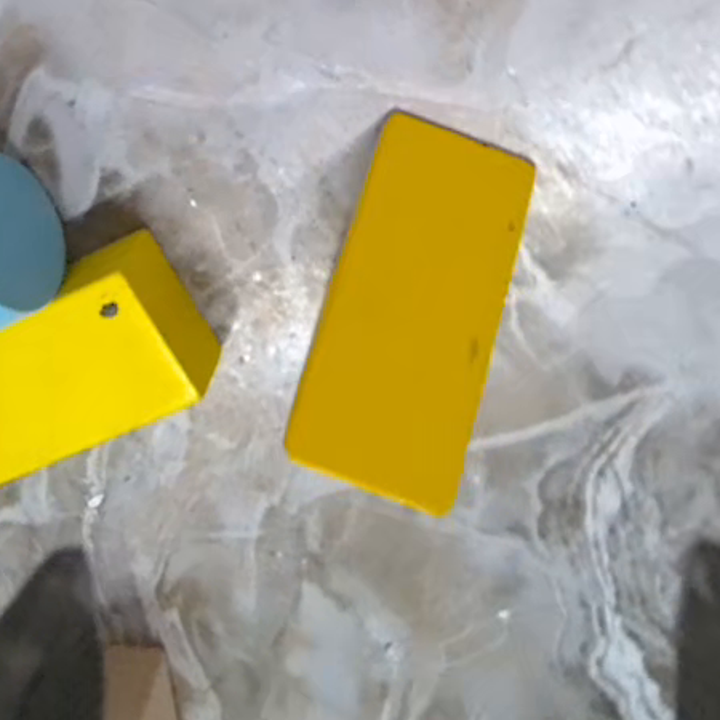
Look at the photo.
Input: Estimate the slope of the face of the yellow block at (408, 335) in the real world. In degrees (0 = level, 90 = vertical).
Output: 46°
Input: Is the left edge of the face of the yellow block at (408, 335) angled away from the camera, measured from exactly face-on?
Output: no
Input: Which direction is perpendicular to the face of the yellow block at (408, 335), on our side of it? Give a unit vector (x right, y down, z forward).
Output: [0.14, -0.09, -0.99]
